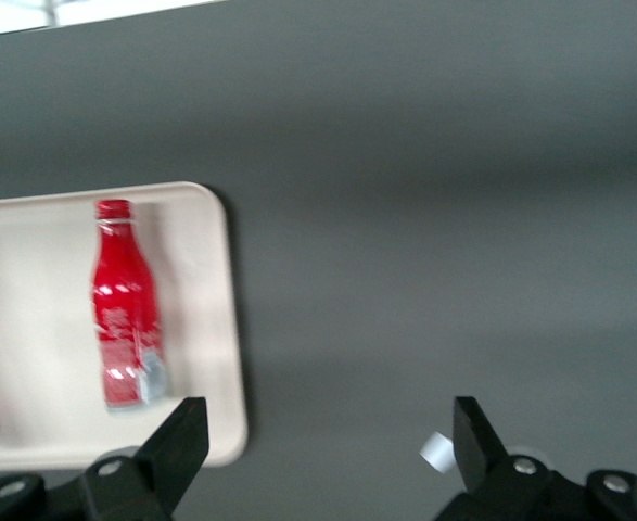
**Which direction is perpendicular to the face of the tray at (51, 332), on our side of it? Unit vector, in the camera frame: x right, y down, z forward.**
(-0.14, 0.08, -0.99)

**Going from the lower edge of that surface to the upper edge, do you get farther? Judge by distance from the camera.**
No

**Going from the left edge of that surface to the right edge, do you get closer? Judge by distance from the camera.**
Yes

